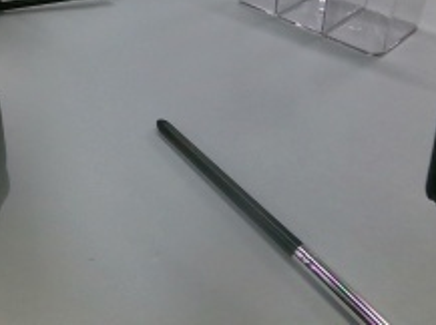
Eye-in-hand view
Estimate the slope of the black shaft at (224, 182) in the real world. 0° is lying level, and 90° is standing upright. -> 0 degrees
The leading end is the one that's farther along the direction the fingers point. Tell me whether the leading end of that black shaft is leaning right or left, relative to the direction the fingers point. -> left
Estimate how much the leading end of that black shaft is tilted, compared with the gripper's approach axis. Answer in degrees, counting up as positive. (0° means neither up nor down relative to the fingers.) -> 15
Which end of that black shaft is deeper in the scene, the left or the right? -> left
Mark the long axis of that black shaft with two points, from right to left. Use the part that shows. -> (296, 250) and (158, 121)
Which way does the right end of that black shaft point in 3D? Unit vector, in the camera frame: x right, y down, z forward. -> (0.63, 0.56, -0.54)
